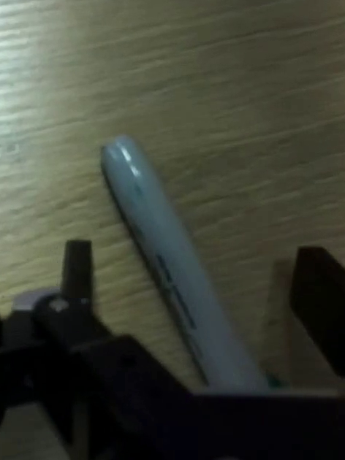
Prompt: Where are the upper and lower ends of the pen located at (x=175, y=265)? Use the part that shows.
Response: (x=115, y=139) and (x=240, y=401)

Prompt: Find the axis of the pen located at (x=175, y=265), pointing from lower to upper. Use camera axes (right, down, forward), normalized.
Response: [-0.43, -0.90, -0.07]

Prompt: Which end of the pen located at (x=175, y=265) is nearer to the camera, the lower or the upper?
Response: Upper

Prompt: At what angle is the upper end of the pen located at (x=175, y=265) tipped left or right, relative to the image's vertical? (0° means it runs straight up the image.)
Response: Left by 26 deg

